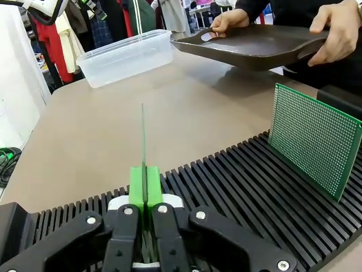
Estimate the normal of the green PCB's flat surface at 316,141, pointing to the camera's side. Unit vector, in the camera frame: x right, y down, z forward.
[-0.95, 0.14, -0.29]
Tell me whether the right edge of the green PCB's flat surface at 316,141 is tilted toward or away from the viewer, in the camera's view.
Toward.
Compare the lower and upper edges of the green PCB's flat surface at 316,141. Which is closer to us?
Upper.
